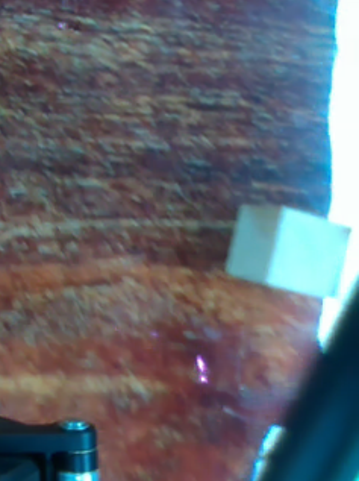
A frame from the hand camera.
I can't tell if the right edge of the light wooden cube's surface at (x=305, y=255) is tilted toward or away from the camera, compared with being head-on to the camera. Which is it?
away

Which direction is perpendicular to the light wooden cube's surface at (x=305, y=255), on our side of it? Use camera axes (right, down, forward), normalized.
[0.41, 0.09, -0.91]

